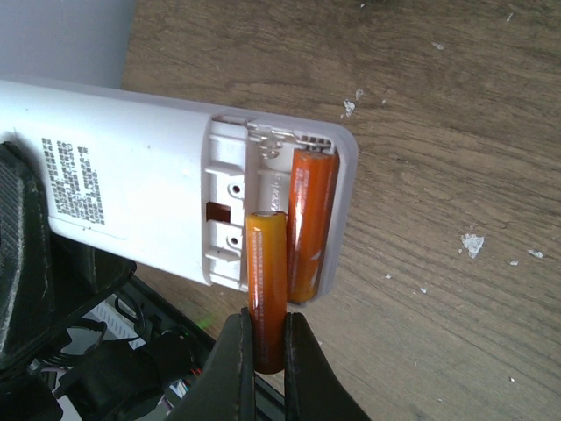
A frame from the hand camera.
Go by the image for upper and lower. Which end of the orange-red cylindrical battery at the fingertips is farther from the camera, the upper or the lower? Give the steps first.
Ends: upper (264,212); lower (269,372)
Axis, lower to upper (right, down, forward): [-0.02, -0.99, -0.17]
Result: Lower.
